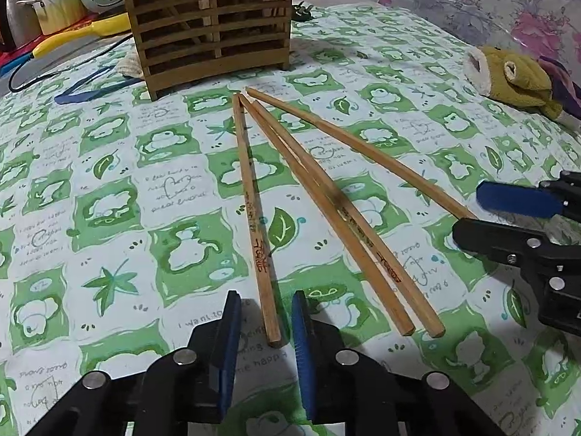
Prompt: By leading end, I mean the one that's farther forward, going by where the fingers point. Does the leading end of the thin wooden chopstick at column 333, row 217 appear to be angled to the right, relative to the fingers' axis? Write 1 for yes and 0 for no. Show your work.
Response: Ends: upper column 248, row 105; lower column 410, row 334
Axis, lower to upper (right, down, forward): (-0.44, -0.72, 0.54)
Fingers: (-0.09, -0.24, 0.97)
Result: 0

